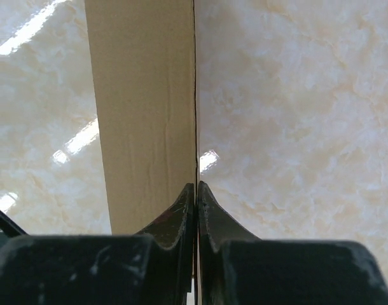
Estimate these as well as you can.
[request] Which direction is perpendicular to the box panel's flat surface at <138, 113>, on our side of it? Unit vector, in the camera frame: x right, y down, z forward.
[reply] (-0.02, 0.27, -0.96)
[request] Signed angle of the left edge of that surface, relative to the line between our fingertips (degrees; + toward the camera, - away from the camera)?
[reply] 0
